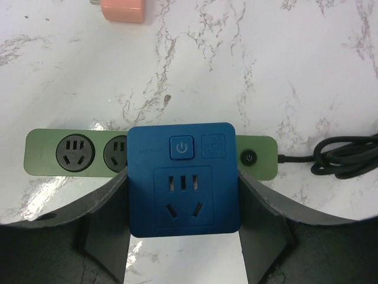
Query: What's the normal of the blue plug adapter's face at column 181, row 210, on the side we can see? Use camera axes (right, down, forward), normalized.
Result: x=0.00, y=-0.09, z=-1.00
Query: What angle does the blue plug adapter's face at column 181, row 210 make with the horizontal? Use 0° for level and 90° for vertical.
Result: 4 degrees
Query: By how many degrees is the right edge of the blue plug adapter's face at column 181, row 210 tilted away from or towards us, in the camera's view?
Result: 2 degrees towards
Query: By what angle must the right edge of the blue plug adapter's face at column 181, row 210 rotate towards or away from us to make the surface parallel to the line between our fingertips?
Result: 0 degrees
